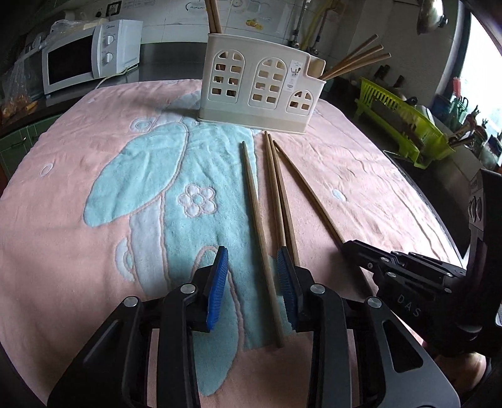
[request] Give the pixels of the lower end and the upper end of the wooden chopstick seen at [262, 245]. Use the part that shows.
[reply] [282, 347] and [242, 141]
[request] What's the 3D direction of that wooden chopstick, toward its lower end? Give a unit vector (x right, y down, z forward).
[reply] (0.14, 0.78, -0.61)
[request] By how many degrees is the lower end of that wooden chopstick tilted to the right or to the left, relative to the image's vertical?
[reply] To the right by 11 deg
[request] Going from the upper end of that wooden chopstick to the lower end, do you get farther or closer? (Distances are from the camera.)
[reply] Closer
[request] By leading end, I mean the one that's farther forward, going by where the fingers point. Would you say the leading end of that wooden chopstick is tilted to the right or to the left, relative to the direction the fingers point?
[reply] To the left
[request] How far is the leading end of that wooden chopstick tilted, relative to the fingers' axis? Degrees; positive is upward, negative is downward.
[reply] 36
